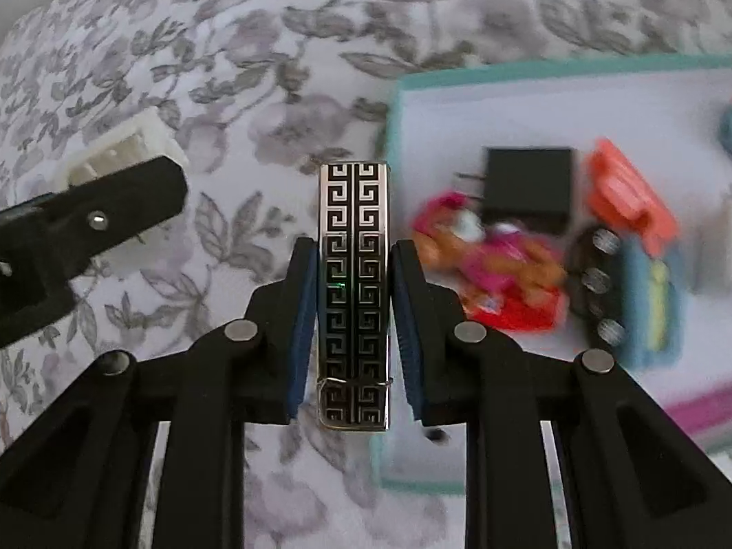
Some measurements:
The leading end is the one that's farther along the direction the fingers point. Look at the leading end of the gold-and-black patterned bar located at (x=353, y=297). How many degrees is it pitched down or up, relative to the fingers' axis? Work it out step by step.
Ends: upper (x=359, y=162); lower (x=346, y=430)
Axis, lower to upper (right, down, forward): [0.04, -1.00, 0.04]
Fingers: [-0.04, -0.55, 0.84]
Result: 54° up

